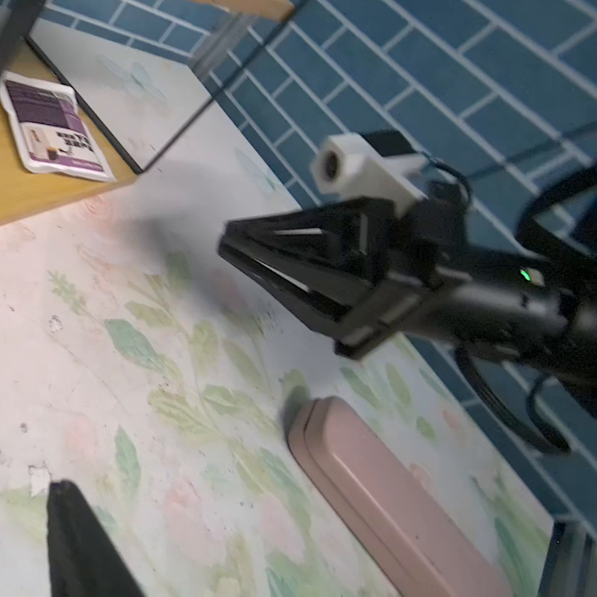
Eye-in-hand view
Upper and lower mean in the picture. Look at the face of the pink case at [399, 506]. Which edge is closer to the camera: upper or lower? the lower edge
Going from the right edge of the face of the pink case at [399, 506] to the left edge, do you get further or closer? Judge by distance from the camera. closer
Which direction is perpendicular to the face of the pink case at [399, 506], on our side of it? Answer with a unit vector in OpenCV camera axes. (0.79, -0.49, -0.37)
